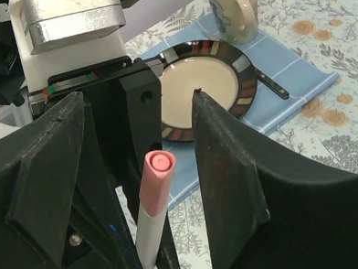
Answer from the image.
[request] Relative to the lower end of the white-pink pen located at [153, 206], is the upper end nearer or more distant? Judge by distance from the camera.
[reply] Nearer
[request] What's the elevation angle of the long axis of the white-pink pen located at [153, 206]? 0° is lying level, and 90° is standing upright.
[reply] 69°
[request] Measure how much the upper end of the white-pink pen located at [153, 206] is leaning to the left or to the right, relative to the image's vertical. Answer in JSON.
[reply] {"direction": "right", "degrees": 9}
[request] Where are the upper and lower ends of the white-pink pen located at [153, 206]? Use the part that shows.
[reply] [161, 150] and [143, 268]
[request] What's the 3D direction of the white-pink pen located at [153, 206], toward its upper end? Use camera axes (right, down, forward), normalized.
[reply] [0.13, -0.61, -0.78]
